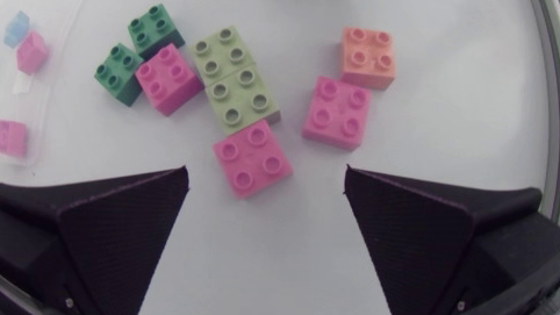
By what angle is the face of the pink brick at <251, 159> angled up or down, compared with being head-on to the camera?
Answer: 6 deg up
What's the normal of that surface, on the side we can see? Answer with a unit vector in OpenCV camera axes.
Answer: (-0.02, -0.11, -0.99)
